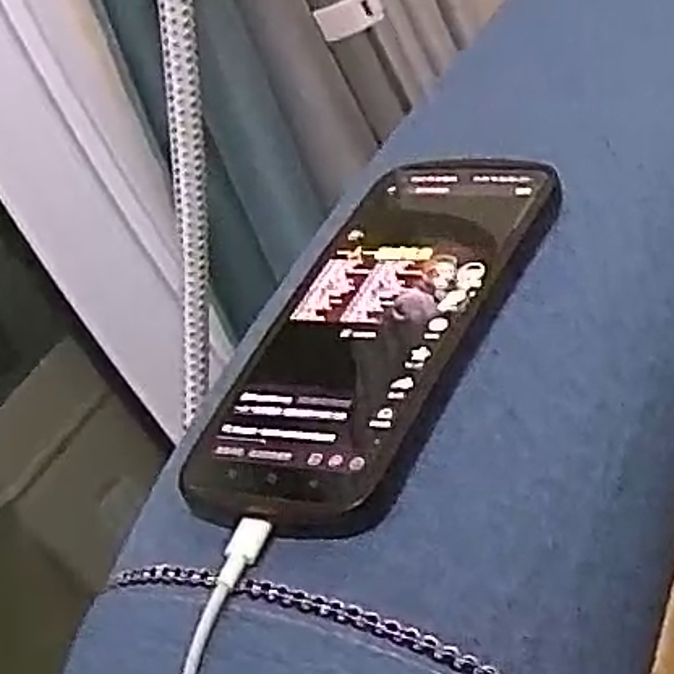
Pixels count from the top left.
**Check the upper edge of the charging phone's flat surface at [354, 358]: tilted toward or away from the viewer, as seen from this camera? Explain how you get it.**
Normal (right, down, forward): [-0.34, -0.73, -0.59]
Result: away

